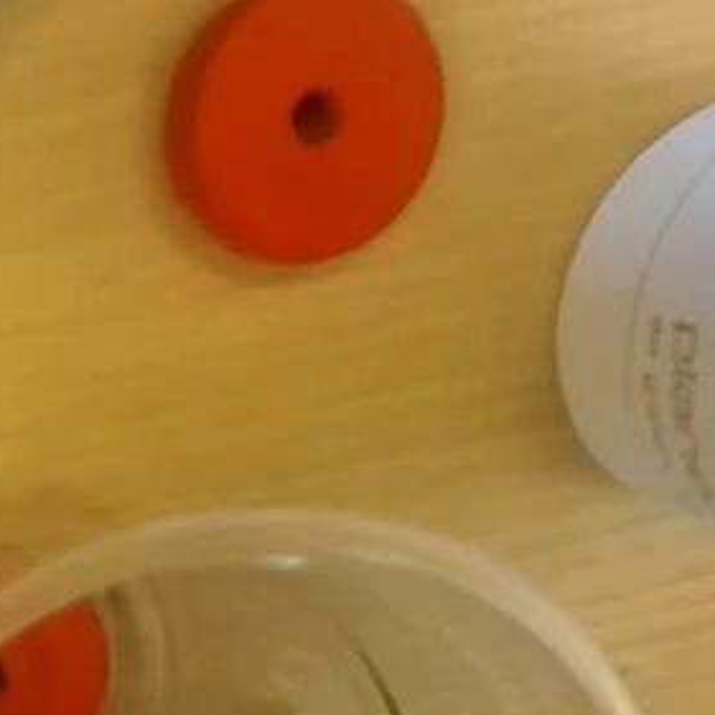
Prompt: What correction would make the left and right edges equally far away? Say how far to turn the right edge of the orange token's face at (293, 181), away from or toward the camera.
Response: Turn it 20° toward the camera

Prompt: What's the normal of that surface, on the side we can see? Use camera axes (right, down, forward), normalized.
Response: (0.38, 0.14, -0.92)

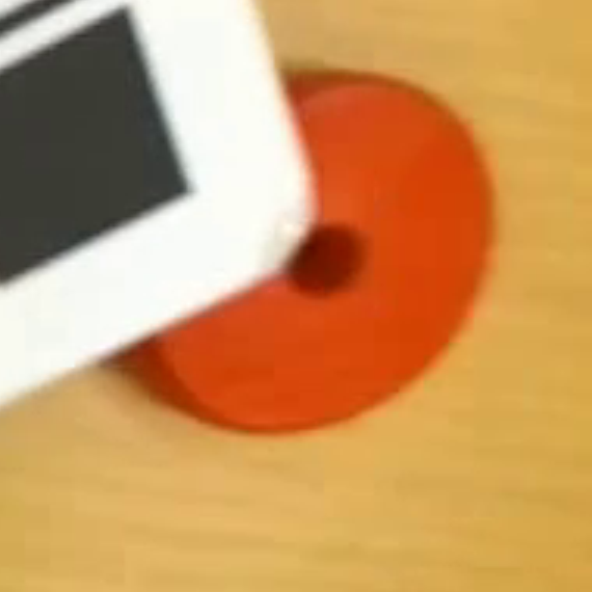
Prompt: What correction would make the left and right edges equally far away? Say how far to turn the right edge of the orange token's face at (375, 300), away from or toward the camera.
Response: Turn it 29° toward the camera

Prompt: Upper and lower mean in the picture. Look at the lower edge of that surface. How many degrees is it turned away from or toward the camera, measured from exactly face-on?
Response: 13° away from the camera

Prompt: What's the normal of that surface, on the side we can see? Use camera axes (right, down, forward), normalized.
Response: (0.46, 0.19, -0.87)

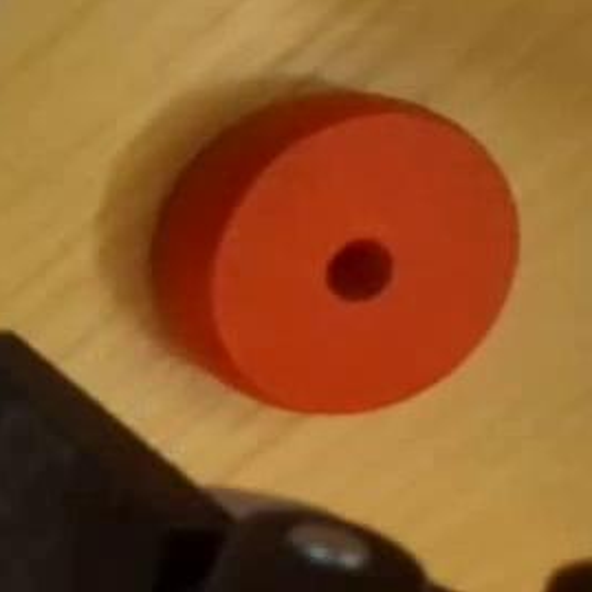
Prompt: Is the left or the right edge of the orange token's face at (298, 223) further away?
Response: The right edge

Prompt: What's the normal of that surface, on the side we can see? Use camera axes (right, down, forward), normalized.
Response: (0.55, 0.29, -0.78)

